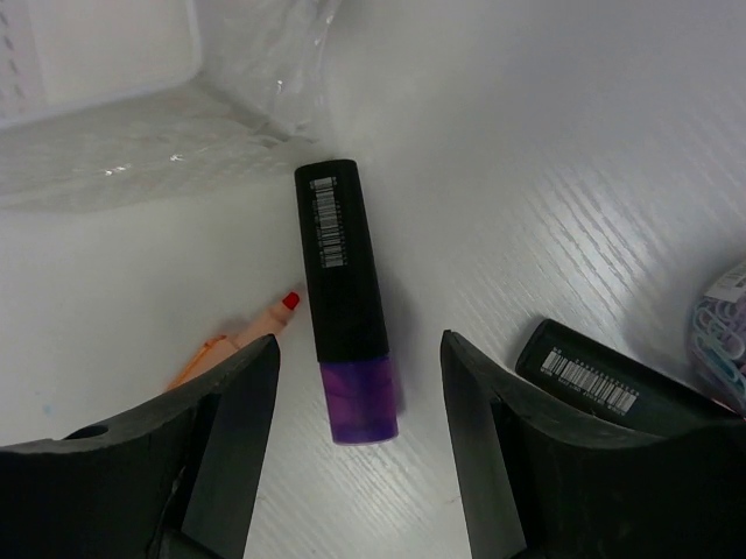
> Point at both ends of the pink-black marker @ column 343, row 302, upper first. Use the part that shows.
column 322, row 162 and column 365, row 444
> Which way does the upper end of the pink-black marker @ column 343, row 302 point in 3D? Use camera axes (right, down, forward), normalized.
(-0.14, -0.99, -0.05)
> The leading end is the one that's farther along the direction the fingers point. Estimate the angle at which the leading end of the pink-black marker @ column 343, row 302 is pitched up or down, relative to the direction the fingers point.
43 degrees up.
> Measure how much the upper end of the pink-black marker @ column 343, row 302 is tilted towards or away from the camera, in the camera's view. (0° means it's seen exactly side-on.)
6 degrees towards.
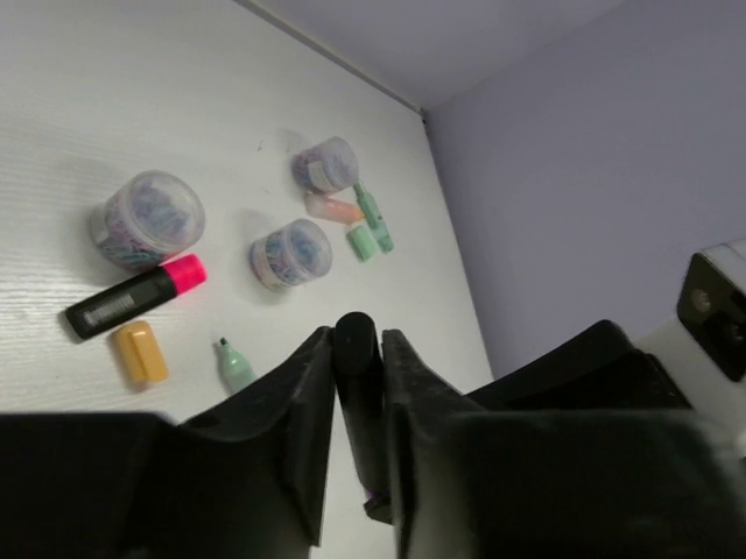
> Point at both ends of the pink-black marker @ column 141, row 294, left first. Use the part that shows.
column 72, row 327 and column 202, row 265
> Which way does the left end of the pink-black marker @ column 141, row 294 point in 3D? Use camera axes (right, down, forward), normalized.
(-0.48, 0.39, -0.79)
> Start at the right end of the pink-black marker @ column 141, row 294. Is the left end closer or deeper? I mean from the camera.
Closer.
